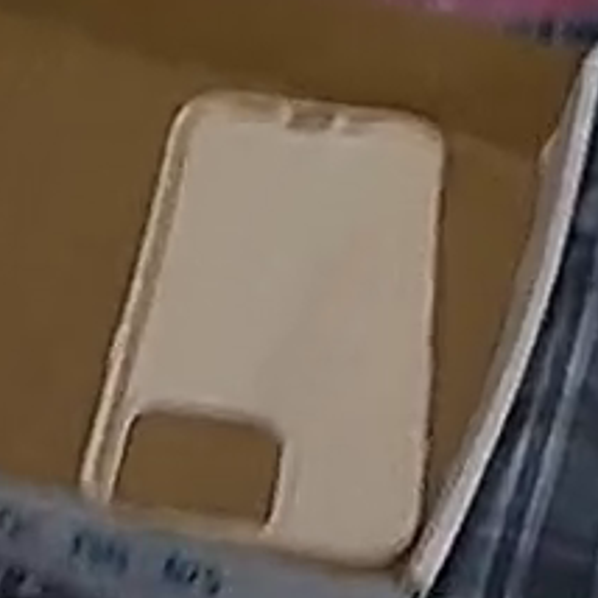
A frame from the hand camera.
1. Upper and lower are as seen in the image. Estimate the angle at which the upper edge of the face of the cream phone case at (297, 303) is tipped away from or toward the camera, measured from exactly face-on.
away by 42 degrees
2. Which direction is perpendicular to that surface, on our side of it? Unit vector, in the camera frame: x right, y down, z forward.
[0.07, -0.67, -0.74]
